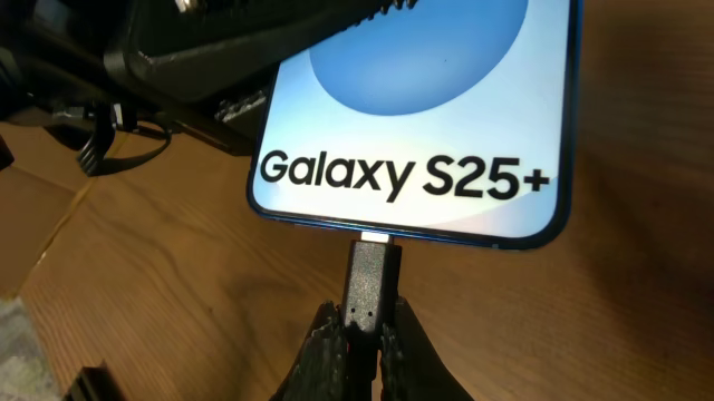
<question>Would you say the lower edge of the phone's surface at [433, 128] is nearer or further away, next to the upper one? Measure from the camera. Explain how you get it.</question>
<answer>Normal (right, down, forward): x=-0.35, y=-0.25, z=-0.90
Result: nearer</answer>
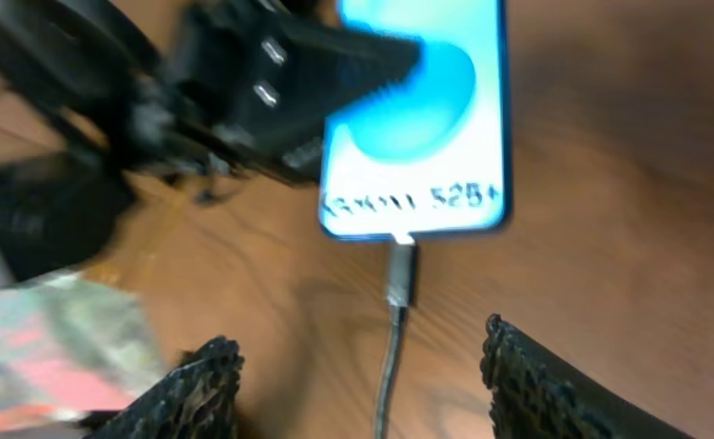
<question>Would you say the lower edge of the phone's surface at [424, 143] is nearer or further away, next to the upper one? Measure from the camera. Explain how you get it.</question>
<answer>Normal (right, down, forward): x=-0.49, y=-0.21, z=-0.84
Result: nearer</answer>
